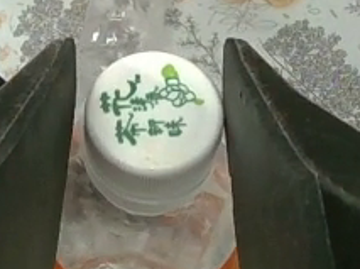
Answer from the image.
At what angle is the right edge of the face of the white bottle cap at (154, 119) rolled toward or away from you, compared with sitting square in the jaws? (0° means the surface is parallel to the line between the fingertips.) away from me by 3 deg
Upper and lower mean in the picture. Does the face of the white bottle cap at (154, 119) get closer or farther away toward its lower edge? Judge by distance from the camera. closer
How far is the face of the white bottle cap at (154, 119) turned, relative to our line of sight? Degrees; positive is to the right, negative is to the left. 3
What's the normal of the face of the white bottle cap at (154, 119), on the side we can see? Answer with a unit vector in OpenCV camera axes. [0.08, -0.39, -0.92]
